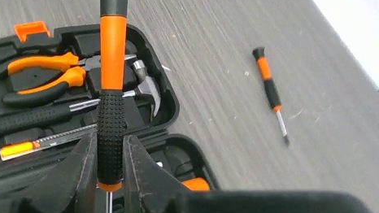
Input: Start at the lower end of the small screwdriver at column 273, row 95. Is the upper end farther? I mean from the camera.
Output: yes
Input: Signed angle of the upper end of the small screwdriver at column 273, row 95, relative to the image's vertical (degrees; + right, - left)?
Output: -17
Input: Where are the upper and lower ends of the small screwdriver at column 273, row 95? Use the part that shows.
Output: column 257, row 47 and column 288, row 145
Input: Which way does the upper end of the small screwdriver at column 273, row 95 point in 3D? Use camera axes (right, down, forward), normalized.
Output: (-0.19, -0.93, 0.31)
